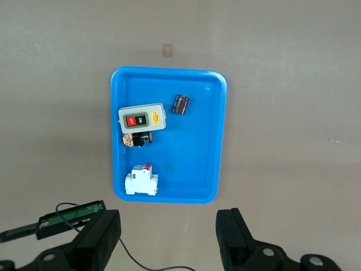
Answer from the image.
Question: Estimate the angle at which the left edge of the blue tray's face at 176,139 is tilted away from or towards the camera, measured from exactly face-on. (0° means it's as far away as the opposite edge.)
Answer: 1° away from the camera

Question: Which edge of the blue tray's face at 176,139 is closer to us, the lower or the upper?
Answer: the upper edge

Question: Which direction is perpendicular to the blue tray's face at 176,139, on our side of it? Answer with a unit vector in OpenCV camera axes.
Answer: [0.00, 0.24, -0.97]

